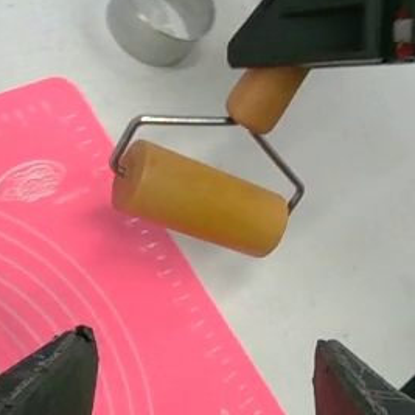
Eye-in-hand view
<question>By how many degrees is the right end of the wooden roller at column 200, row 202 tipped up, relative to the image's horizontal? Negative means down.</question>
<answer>-22</answer>
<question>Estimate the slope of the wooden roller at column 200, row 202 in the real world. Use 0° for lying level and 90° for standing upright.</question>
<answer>1 degree</answer>
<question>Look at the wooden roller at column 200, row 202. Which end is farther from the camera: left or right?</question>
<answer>Right</answer>
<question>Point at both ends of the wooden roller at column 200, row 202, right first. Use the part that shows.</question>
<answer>column 282, row 234 and column 118, row 169</answer>
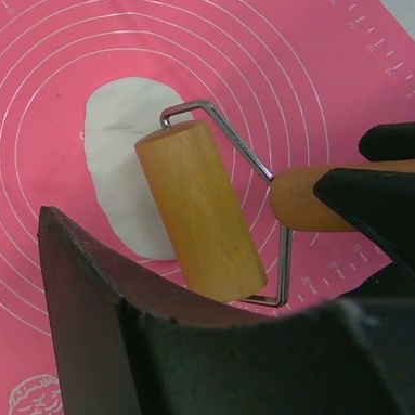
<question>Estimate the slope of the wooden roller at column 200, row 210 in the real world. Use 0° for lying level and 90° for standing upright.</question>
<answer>2 degrees</answer>
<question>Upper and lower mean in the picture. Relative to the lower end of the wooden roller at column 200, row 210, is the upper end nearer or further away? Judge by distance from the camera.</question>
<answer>Nearer</answer>
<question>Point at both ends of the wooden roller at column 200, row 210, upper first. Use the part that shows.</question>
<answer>column 167, row 128 and column 235, row 299</answer>
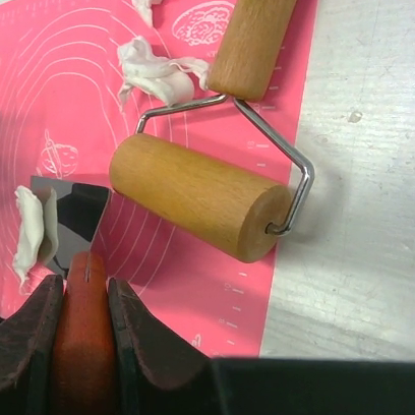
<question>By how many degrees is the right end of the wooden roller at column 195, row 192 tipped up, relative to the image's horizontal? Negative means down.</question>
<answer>-27</answer>
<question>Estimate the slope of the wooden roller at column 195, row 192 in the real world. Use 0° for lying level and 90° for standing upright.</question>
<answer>2 degrees</answer>
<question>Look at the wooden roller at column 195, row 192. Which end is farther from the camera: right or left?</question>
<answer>Left</answer>
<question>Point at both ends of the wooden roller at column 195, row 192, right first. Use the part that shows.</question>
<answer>column 279, row 234 and column 116, row 152</answer>
